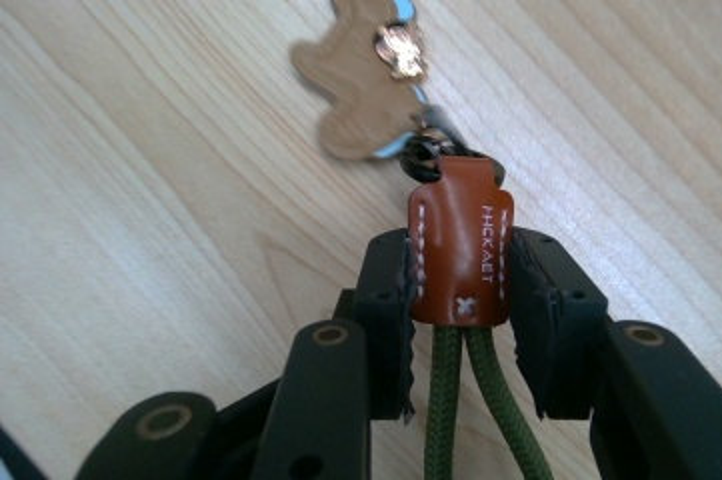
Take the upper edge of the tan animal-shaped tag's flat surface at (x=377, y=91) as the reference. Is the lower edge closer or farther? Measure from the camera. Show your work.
Normal (right, down, forward): x=-0.13, y=-0.23, z=-0.96
Result: Closer.
